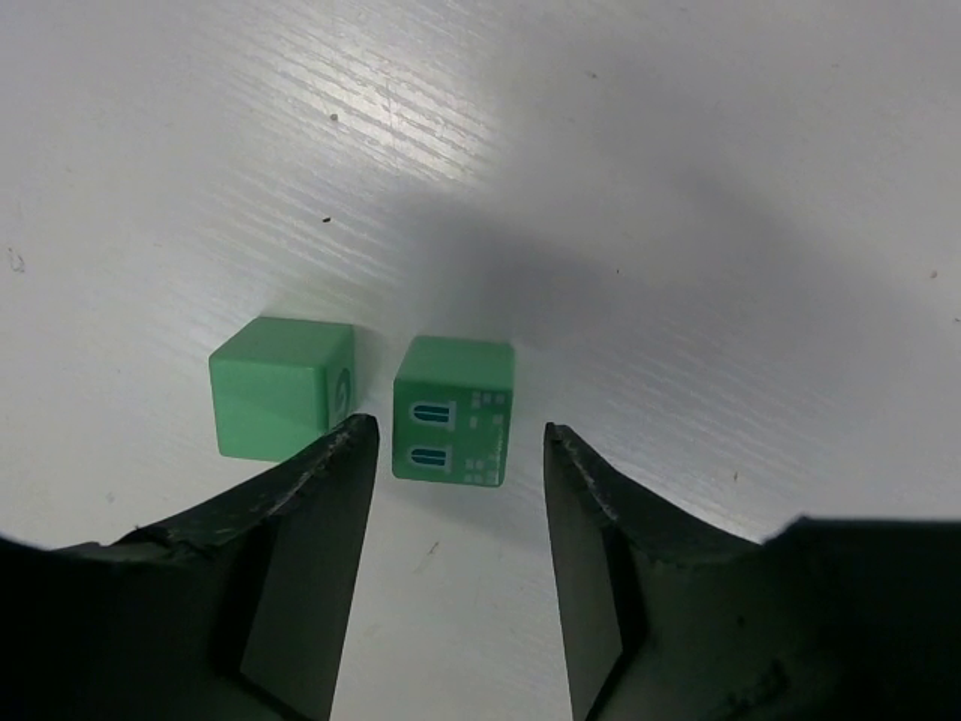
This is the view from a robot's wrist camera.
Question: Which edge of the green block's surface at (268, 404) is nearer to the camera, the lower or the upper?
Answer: the upper edge

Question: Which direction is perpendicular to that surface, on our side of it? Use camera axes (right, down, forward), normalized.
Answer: (-0.03, 0.35, -0.94)

